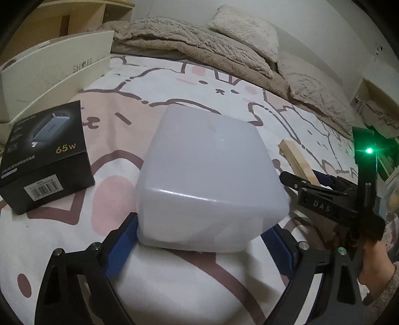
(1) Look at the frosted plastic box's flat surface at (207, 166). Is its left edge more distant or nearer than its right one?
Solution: nearer
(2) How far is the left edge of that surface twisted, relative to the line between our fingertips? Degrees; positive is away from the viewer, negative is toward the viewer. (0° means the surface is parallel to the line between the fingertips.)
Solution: -12
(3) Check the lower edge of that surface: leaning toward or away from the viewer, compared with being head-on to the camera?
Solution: toward the viewer
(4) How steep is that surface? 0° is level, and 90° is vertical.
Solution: 1°
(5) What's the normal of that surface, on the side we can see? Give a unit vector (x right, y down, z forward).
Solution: (0.23, -0.67, -0.70)
